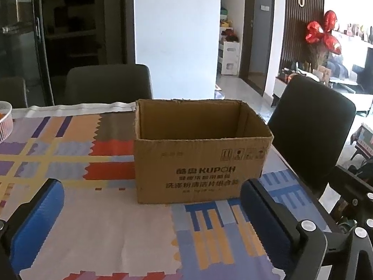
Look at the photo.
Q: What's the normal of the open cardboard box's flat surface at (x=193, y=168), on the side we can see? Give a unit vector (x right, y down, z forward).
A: (0.13, 0.58, -0.81)
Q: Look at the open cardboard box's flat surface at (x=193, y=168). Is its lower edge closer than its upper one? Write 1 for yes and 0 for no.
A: 0
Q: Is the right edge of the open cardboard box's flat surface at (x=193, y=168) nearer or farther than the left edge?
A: Farther
